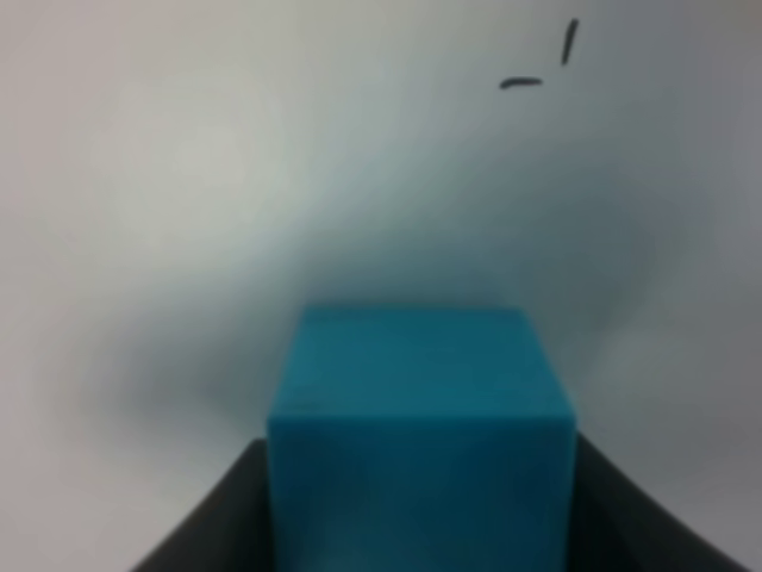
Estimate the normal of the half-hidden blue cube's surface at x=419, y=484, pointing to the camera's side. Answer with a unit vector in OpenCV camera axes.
x=0.06, y=0.23, z=-0.97
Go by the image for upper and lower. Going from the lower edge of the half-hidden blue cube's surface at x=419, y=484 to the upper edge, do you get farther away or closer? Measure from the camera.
closer
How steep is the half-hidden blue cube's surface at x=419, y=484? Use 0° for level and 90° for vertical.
4°
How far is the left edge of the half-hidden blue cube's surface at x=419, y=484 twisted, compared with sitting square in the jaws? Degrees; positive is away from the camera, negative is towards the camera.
-2
